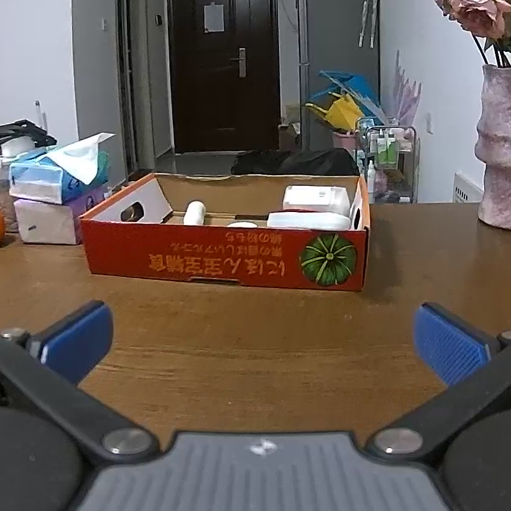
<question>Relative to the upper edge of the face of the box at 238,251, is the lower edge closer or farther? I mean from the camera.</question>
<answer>Farther</answer>
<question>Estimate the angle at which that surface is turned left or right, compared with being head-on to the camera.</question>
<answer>Left by 14 degrees</answer>
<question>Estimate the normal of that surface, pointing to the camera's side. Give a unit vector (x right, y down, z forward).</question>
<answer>x=-0.19, y=0.44, z=-0.88</answer>
